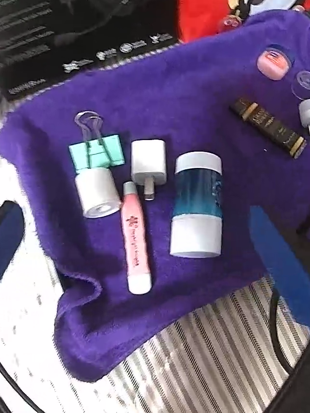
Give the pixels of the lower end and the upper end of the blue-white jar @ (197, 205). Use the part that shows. (197, 258) and (196, 151)
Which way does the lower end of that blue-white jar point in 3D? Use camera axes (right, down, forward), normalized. (-0.04, 0.96, -0.27)
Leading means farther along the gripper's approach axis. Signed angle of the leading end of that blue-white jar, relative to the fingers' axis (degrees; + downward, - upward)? -43
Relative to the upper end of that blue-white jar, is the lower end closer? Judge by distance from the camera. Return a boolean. true
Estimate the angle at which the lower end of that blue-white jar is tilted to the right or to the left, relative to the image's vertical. to the right by 1°
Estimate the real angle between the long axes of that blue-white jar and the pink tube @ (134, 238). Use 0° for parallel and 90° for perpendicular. 10°
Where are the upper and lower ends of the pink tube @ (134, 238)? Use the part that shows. (129, 182) and (141, 294)
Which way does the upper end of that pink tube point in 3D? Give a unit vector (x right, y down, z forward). (-0.13, -0.95, 0.29)
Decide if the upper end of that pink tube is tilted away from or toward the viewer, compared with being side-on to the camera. away from the viewer
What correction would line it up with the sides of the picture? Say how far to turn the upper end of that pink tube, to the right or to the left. turn it to the right by 6°
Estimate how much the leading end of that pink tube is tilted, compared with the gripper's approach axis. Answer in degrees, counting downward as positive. -41
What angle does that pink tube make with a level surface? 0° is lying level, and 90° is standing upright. 1°
